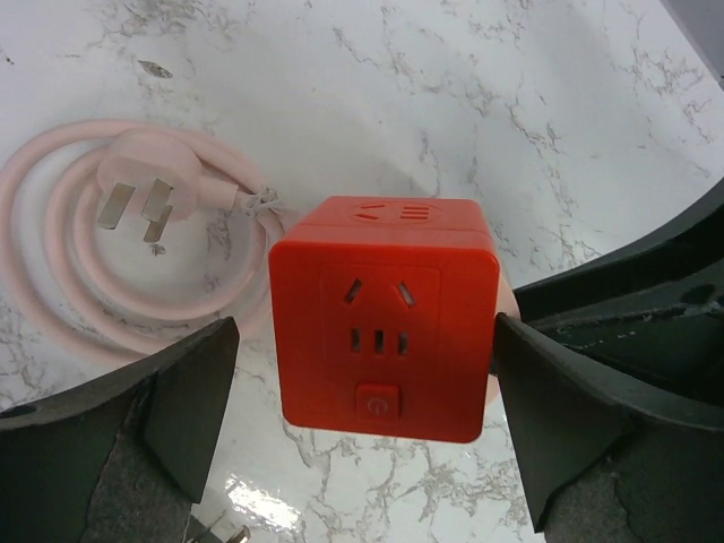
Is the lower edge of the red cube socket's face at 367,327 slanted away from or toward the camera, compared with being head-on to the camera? away
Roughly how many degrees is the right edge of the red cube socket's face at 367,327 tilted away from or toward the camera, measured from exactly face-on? toward by 8°
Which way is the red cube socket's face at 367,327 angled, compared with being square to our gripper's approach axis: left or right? left
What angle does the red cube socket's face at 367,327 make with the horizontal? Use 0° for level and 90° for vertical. 34°
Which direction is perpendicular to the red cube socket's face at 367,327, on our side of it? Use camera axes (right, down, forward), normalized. [-0.14, 0.32, -0.94]
